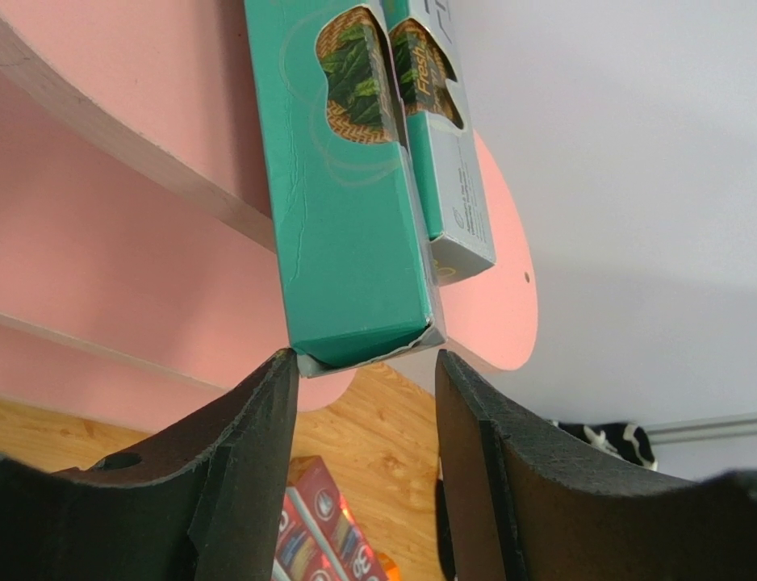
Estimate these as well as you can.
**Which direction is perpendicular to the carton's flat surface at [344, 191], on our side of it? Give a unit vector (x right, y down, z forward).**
x=-0.21, y=-0.24, z=-0.95

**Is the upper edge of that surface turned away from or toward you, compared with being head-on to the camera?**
away

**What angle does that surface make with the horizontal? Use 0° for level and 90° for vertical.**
66 degrees

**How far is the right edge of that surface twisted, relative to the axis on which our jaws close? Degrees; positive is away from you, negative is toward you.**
-13

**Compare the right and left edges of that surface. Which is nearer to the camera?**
right

